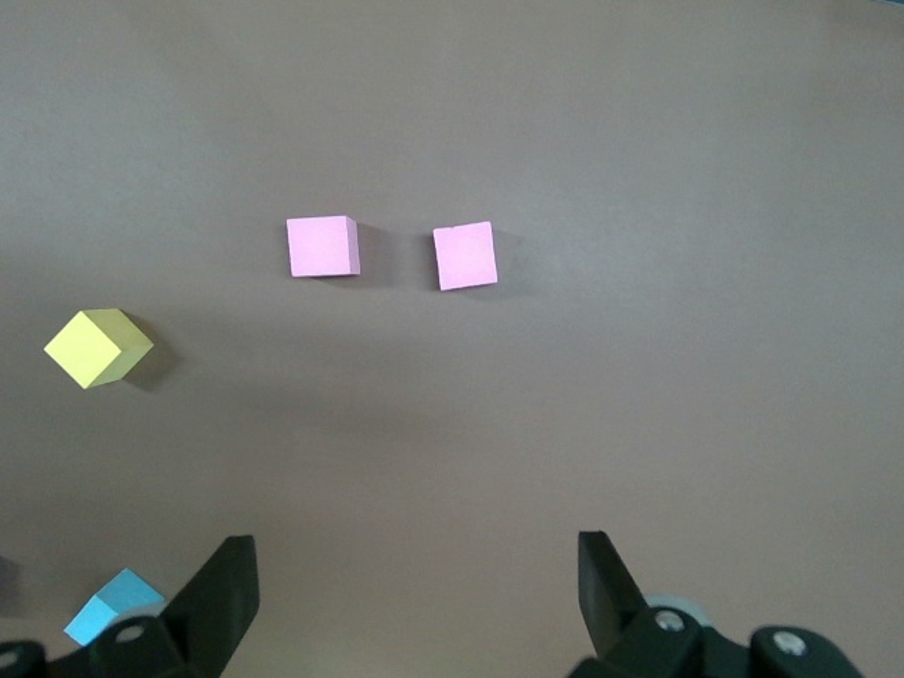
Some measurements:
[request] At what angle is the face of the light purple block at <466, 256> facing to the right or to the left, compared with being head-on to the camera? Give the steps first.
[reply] Normal (right, down, forward): x=-0.08, y=0.11, z=-0.99
Result: left by 3°
